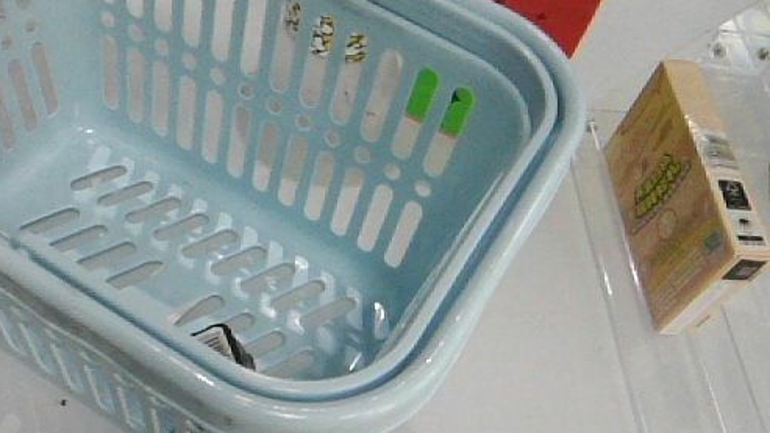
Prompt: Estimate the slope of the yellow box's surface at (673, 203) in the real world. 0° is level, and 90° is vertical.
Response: 90 degrees.

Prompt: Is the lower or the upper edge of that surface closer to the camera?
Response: The lower edge.

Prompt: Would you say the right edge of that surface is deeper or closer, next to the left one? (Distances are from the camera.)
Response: Closer.

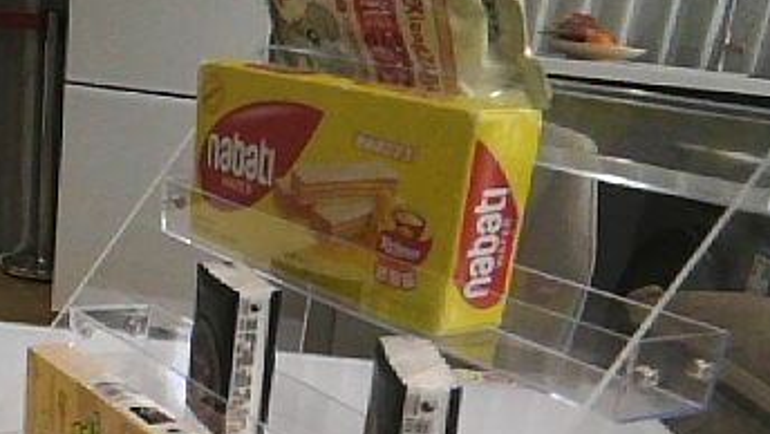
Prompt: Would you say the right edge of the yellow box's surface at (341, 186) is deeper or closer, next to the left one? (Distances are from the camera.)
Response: Closer.

